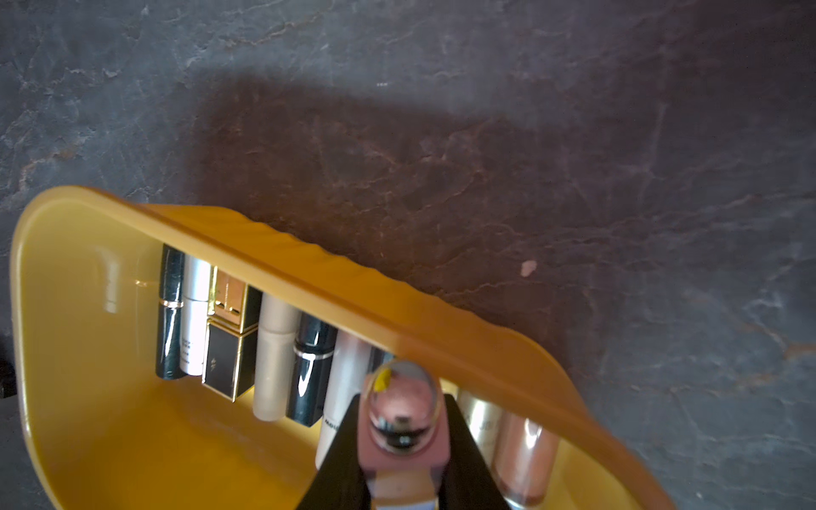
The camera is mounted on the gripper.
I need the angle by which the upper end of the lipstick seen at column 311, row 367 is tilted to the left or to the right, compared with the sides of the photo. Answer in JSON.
{"direction": "right", "degrees": 9}
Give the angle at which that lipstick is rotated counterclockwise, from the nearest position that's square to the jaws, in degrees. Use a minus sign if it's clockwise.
-13
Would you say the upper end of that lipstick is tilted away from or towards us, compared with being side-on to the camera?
towards
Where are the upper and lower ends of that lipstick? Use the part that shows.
column 320, row 315 and column 302, row 426
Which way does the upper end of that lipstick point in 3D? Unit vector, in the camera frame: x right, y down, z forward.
x=0.23, y=-0.94, z=-0.25
